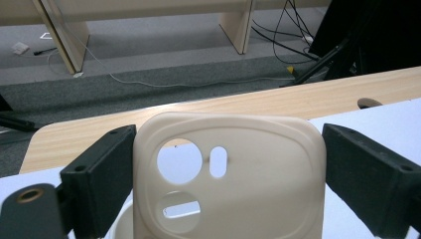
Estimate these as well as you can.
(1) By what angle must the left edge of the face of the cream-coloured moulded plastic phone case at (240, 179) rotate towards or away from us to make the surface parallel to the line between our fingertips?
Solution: turn it 1° away from us
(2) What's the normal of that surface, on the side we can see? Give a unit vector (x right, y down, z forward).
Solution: x=0.02, y=0.04, z=-1.00
